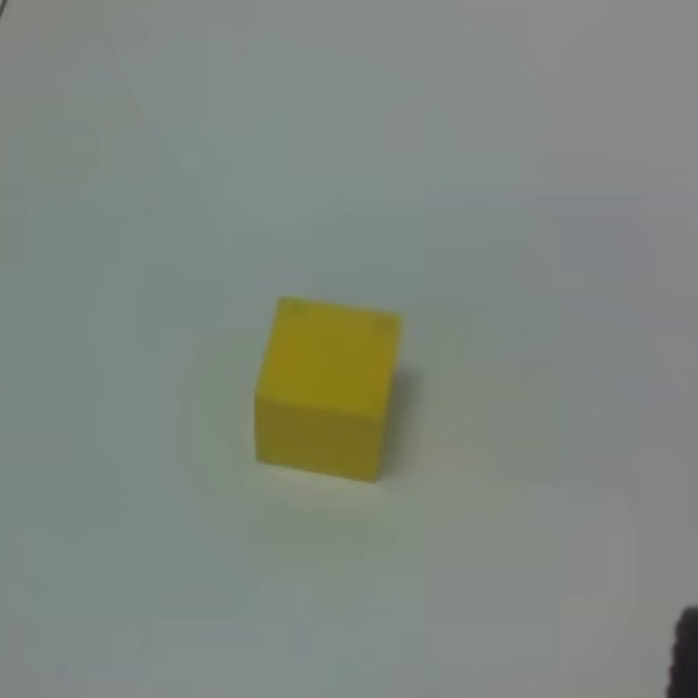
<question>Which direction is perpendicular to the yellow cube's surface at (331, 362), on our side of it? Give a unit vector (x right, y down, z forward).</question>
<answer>(0.08, -0.60, -0.79)</answer>
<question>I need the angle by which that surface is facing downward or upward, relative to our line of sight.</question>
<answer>37° upward.</answer>
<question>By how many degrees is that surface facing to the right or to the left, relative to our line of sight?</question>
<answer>5° to the right.</answer>
